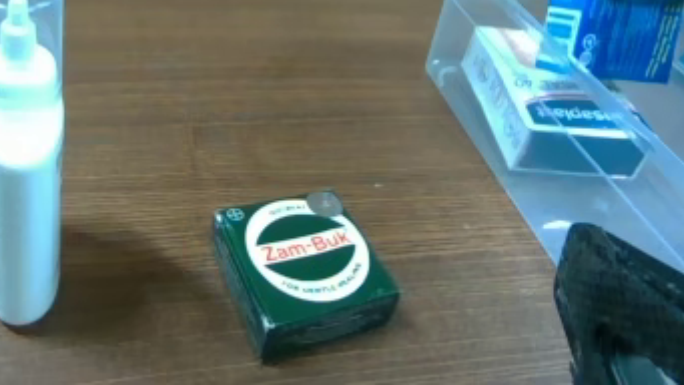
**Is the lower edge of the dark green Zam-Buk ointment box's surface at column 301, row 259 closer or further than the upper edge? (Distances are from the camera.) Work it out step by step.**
Normal (right, down, forward): x=0.24, y=-0.65, z=-0.72
Result: Closer.

